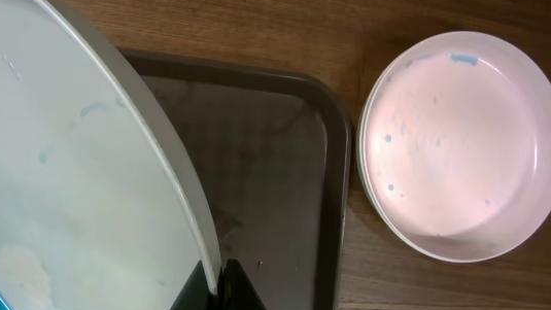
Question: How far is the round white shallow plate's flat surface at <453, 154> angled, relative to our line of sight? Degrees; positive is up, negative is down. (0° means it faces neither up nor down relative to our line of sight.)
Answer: 1

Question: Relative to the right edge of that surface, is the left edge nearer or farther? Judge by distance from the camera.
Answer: Nearer.

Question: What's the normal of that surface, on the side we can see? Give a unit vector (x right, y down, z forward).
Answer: [0.30, -0.01, -0.95]

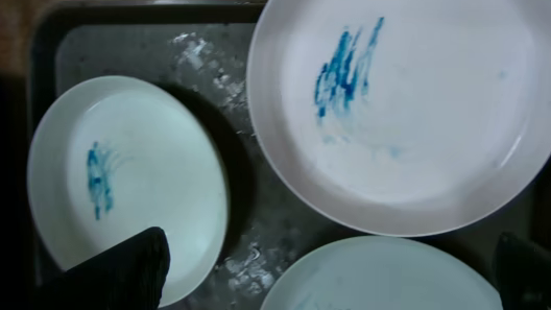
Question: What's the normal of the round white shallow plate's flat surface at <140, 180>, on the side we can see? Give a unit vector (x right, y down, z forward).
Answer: [-0.37, 0.18, -0.91]

